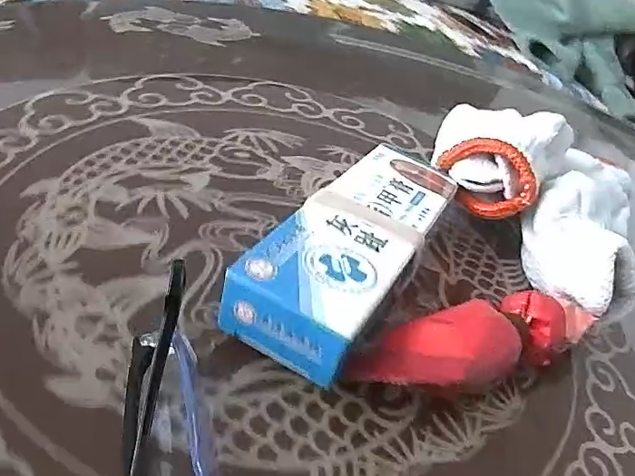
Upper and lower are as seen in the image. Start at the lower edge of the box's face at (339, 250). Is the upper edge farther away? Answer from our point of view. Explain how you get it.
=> Normal (right, down, forward): x=0.25, y=-0.80, z=-0.55
Result: Yes.
